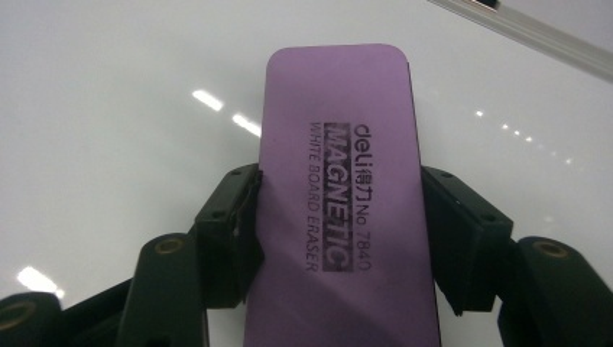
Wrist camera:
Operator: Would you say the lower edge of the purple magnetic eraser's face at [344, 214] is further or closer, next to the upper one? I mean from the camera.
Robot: closer
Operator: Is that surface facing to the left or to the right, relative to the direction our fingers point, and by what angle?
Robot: 7° to the left
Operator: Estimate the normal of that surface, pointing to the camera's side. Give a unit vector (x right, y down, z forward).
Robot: (-0.09, -0.31, -0.95)
